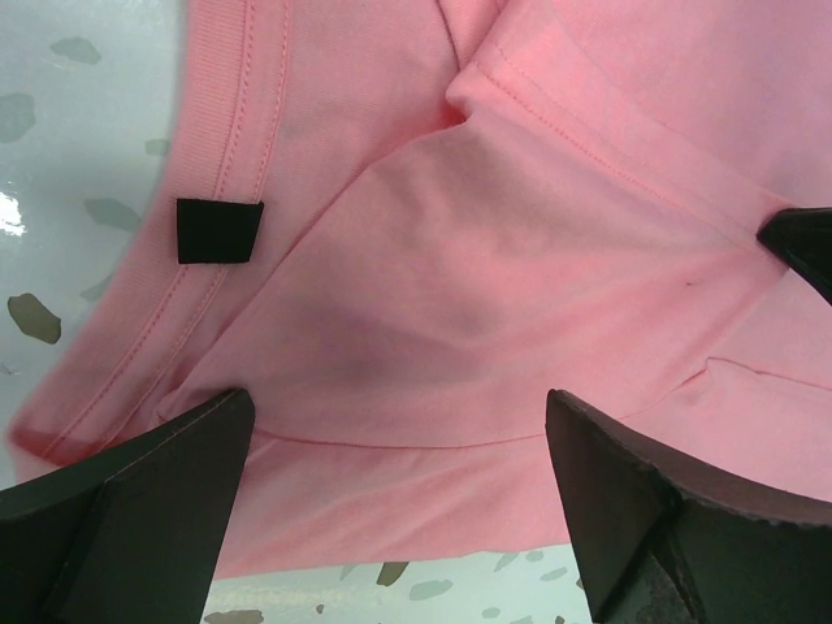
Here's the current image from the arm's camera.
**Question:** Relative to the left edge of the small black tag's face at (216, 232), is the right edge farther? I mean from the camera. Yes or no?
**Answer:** Yes

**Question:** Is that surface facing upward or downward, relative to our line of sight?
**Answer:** Downward

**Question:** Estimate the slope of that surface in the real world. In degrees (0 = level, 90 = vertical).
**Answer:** 11 degrees

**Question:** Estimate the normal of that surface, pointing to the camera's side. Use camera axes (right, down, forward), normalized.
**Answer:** [0.56, 0.35, -0.75]

